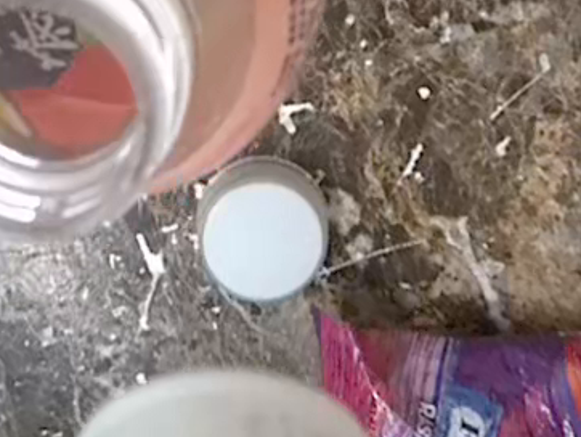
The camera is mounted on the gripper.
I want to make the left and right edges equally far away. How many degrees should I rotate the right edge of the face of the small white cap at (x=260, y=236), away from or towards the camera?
Turn it 1 deg towards the camera.
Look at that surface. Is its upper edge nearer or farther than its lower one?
Nearer.
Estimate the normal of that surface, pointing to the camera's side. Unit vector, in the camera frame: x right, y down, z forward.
x=0.04, y=0.44, z=-0.90
